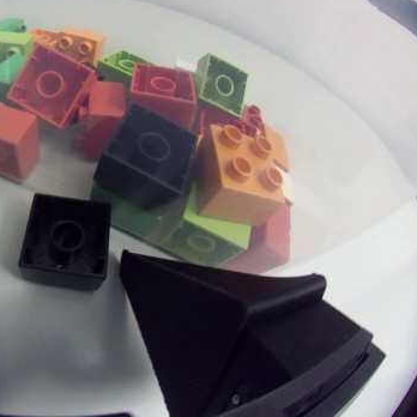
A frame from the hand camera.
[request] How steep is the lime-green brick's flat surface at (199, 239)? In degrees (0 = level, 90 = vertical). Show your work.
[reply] Normal (right, down, forward): (-0.19, 0.77, -0.61)
Up: (0.47, -0.51, -0.72)
Result: 87 degrees
